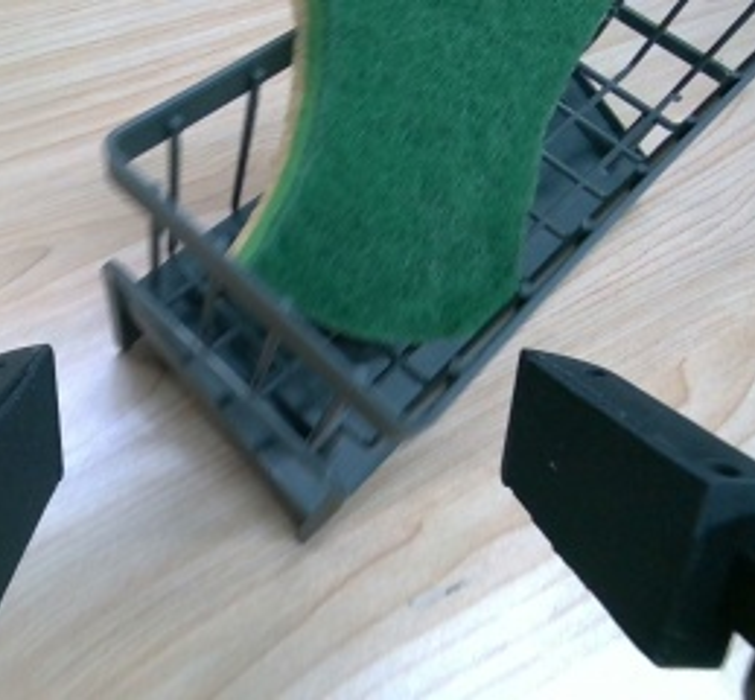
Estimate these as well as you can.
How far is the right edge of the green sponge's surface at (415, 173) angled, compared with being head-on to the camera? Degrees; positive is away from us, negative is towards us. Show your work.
Normal (right, down, forward): x=0.37, y=0.37, z=-0.85
Result: 25
